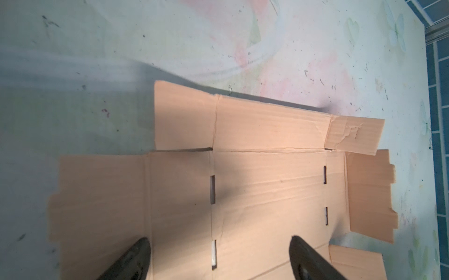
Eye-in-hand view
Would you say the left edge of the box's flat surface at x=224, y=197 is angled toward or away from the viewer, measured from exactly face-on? toward the viewer
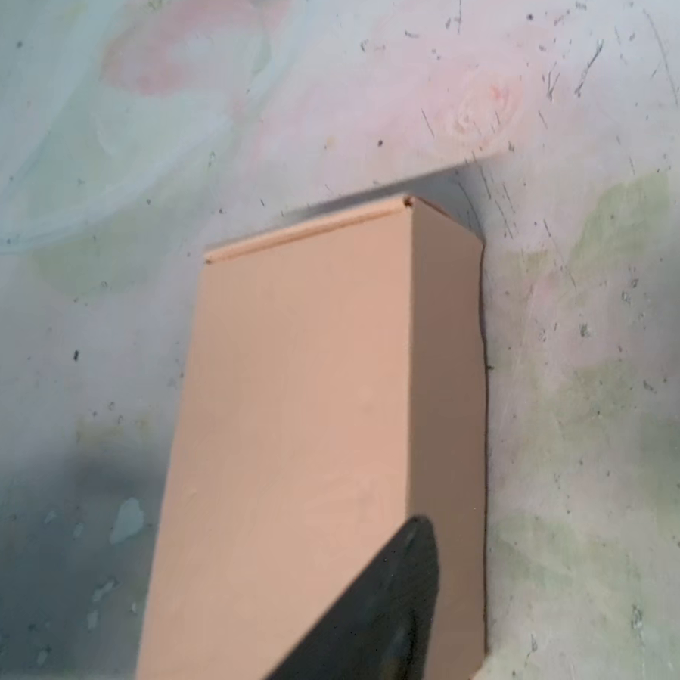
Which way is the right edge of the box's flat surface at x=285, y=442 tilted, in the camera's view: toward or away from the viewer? toward the viewer
